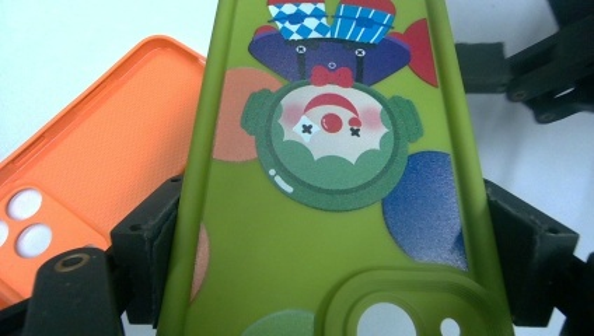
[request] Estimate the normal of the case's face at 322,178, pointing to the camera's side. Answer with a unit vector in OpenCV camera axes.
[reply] [0.01, -0.33, -0.94]
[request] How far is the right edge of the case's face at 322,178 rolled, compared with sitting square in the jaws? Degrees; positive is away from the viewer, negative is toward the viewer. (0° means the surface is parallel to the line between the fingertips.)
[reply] 0
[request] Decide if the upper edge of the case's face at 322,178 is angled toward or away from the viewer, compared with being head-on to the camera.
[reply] away from the viewer
